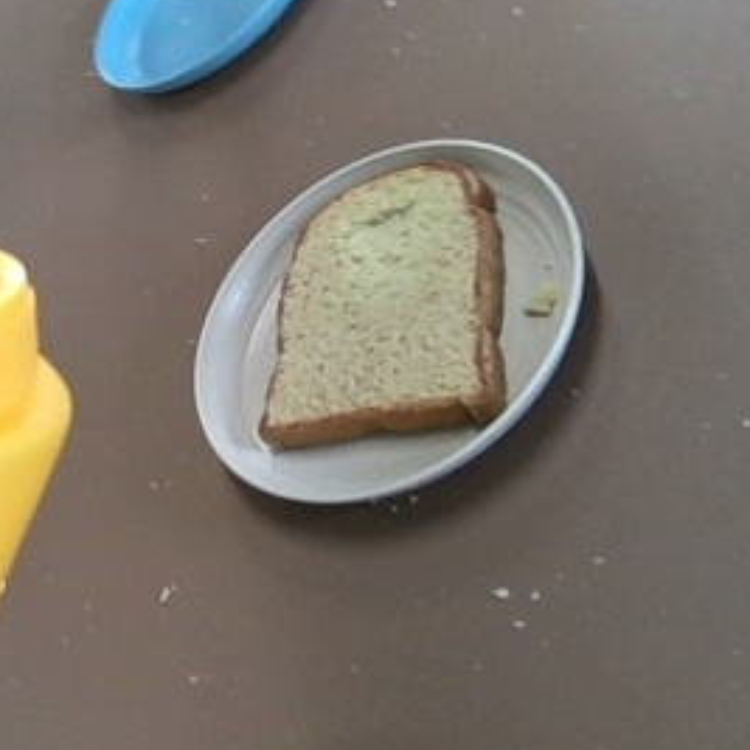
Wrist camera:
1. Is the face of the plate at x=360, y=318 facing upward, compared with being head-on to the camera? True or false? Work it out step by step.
Normal (right, down, forward): [-0.51, -0.45, -0.74]
Result: True
